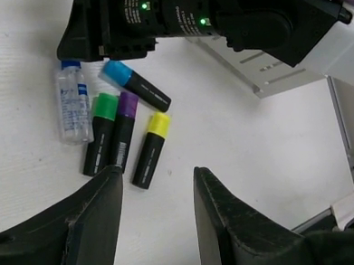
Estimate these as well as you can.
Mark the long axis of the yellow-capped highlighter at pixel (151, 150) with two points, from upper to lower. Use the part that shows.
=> (163, 113) and (139, 187)
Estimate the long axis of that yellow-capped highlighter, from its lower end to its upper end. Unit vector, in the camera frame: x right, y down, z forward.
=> [0.27, -0.91, 0.32]
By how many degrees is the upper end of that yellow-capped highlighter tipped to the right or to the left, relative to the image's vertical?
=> To the right by 18 degrees.
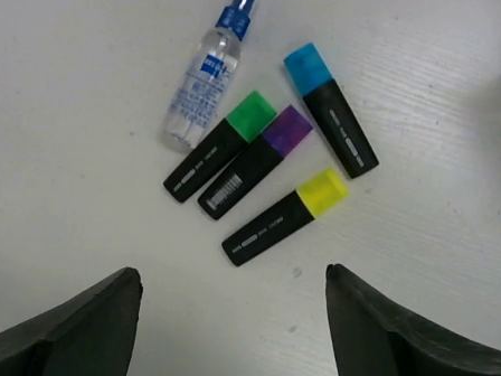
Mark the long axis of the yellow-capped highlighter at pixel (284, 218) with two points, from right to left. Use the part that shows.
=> (341, 179) and (228, 256)
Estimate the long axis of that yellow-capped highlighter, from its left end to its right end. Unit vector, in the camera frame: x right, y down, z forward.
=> [0.81, -0.57, -0.16]
